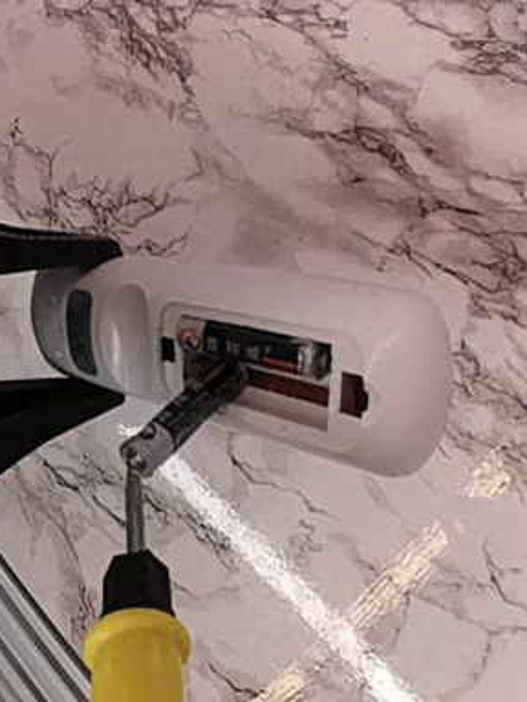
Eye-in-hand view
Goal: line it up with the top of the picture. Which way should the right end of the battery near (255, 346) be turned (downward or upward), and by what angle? Turn it up by 12 degrees
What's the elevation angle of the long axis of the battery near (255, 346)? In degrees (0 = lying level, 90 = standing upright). 7 degrees
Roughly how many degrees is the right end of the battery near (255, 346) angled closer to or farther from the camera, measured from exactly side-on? Closer by 32 degrees
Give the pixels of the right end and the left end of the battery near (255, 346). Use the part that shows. (331, 364) and (178, 330)
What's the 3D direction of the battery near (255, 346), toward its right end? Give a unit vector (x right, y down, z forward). [0.84, 0.18, -0.51]
